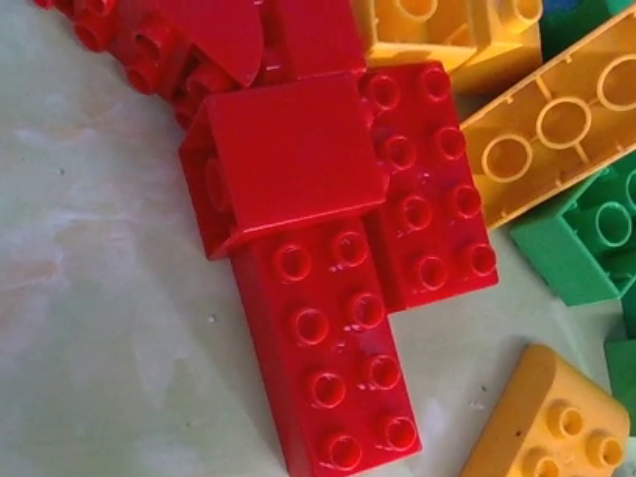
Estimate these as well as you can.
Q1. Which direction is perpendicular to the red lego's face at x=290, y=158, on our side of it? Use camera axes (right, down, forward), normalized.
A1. x=0.39, y=-0.24, z=-0.89

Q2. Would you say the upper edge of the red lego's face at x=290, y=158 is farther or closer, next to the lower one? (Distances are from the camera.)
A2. farther

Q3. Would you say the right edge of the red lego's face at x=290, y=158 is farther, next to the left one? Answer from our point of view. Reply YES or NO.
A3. YES

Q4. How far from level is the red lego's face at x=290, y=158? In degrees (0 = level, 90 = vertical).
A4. 1 degree

